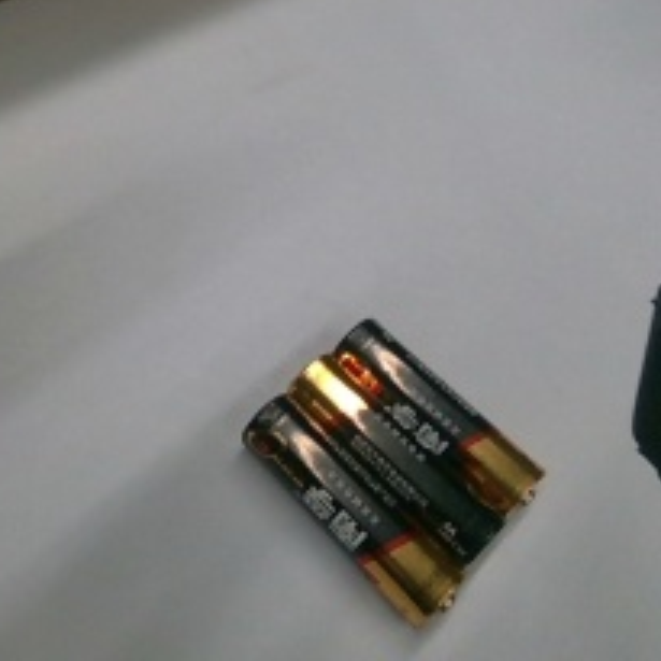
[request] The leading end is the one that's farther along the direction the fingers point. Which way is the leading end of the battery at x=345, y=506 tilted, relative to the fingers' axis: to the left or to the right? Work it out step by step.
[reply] Ends: upper x=255, y=415; lower x=445, y=608
Axis, lower to upper (right, down, forward): (-0.72, -0.65, 0.24)
Fingers: (-0.13, -0.38, 0.92)
Result: to the left
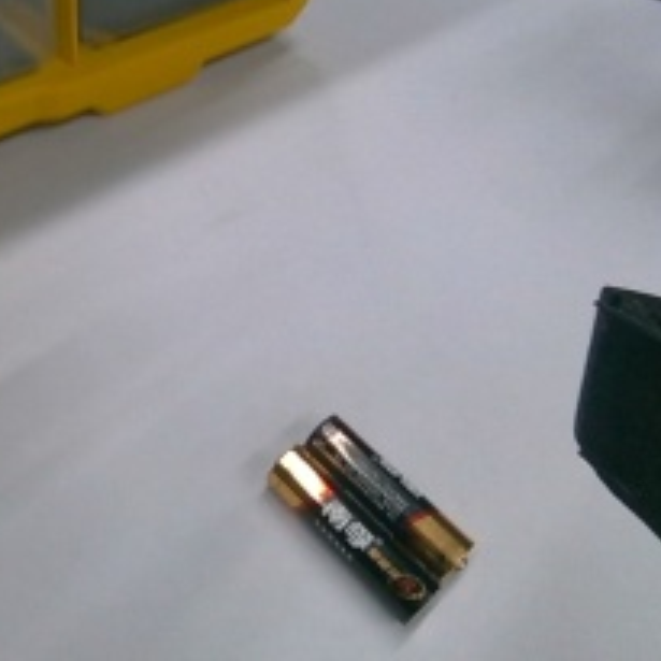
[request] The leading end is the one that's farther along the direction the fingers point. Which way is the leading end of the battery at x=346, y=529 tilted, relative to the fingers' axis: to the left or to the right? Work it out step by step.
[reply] Ends: left x=277, y=461; right x=423, y=605
Axis, right to left (right, down, forward): (-0.73, -0.61, 0.29)
Fingers: (-0.21, -0.37, 0.90)
Result: to the left
